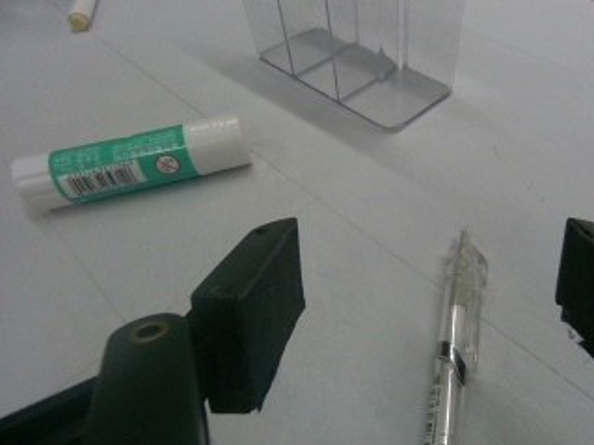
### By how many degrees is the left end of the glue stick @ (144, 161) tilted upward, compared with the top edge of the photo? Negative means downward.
-12

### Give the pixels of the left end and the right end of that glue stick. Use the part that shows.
(17, 188) and (244, 140)

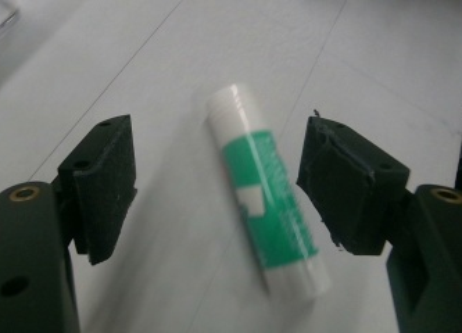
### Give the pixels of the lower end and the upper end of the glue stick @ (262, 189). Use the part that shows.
(304, 301) and (224, 88)

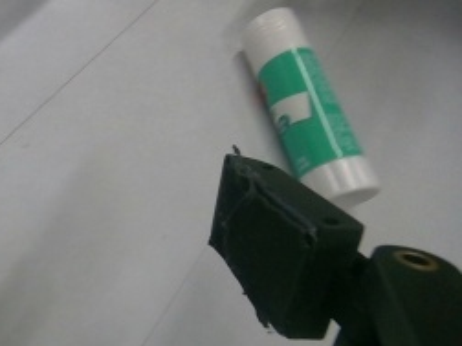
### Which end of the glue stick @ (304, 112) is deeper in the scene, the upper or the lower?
The upper end

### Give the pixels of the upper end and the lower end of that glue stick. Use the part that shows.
(259, 16) and (349, 207)

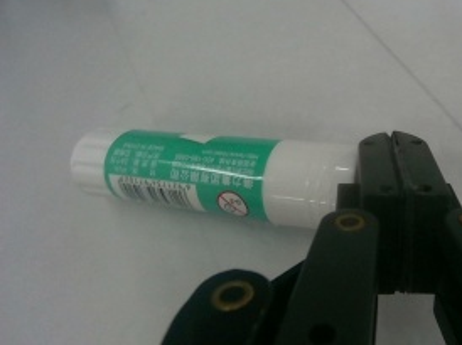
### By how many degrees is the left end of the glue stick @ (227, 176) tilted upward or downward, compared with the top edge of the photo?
7 degrees upward

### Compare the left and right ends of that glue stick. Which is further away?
The left end

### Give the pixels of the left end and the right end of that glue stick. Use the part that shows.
(71, 157) and (352, 192)

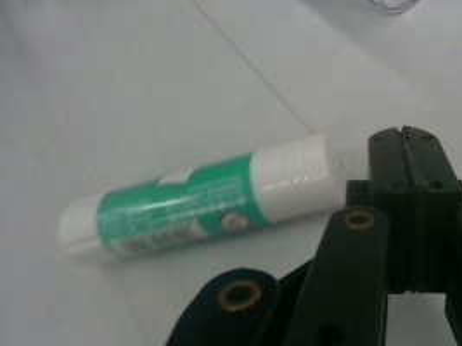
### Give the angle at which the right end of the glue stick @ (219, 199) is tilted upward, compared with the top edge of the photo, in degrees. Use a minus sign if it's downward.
14

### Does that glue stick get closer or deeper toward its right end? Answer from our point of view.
Closer

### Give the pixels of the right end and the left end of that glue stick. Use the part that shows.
(342, 169) and (59, 238)

